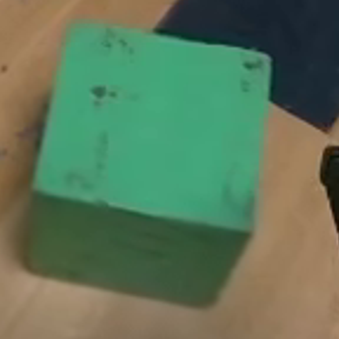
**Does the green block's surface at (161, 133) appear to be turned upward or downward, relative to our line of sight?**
up

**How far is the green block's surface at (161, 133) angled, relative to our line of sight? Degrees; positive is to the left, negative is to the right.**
-9

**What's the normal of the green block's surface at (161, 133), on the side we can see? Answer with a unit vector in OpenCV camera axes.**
[0.14, -0.48, -0.87]

